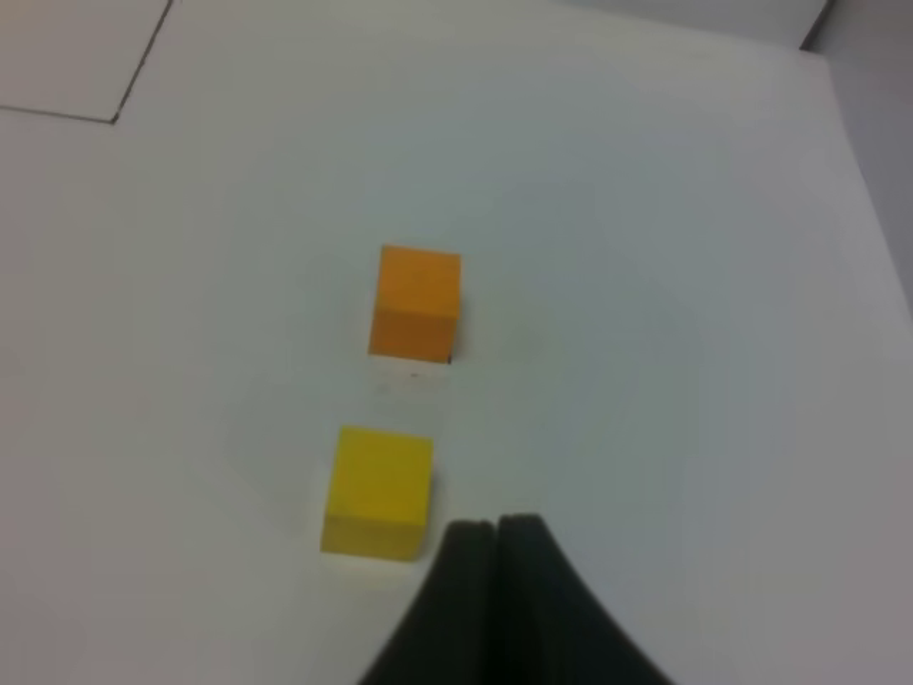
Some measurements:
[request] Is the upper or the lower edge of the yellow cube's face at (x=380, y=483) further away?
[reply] the upper edge
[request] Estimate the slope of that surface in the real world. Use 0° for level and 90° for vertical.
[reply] 7 deg
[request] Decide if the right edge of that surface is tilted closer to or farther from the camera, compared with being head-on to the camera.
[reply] farther from the camera
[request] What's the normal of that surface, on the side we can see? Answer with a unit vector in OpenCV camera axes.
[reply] [0.24, -0.50, -0.83]
